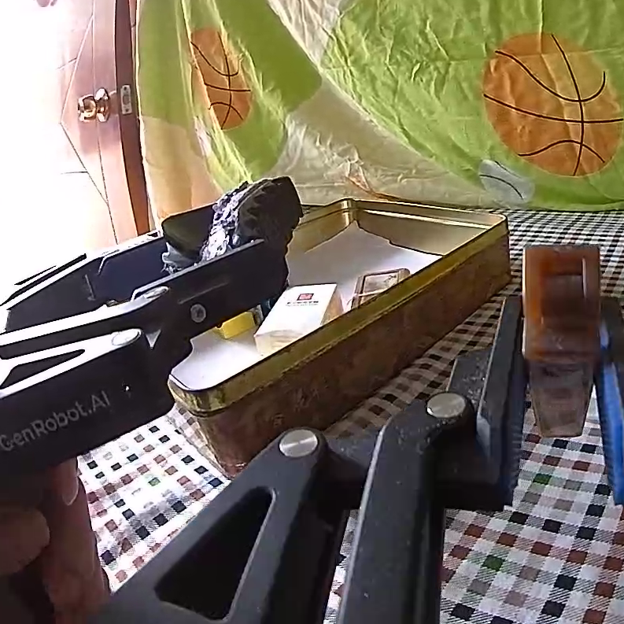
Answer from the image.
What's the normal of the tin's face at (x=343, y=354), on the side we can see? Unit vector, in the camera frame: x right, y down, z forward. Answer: x=0.61, y=0.18, z=-0.77
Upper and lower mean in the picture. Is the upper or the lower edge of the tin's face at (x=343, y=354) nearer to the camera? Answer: upper
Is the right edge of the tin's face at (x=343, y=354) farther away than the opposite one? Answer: yes
